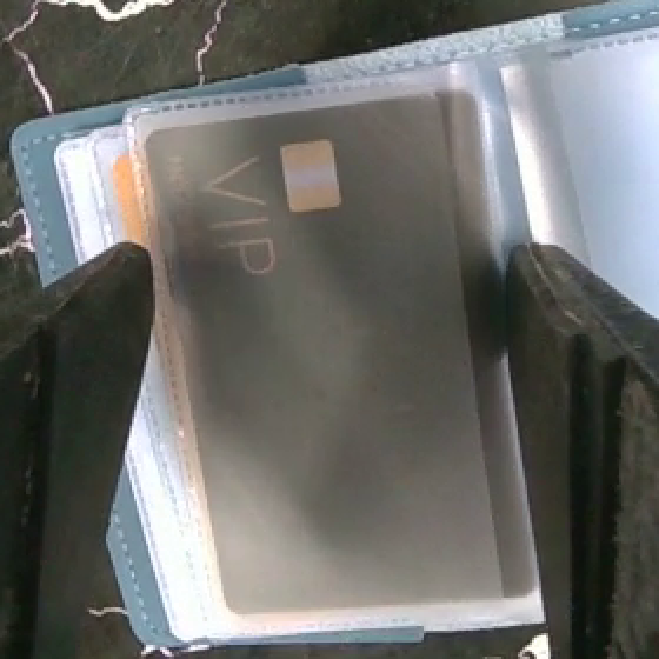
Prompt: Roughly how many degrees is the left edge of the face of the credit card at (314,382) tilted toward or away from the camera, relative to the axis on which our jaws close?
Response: Away by 12 deg

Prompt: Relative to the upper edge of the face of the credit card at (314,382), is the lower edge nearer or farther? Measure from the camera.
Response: Farther

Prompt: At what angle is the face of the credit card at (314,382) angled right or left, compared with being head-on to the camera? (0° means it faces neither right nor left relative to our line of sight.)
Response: Left by 15 deg

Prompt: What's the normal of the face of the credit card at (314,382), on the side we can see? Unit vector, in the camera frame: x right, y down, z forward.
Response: [-0.22, 0.31, -0.93]

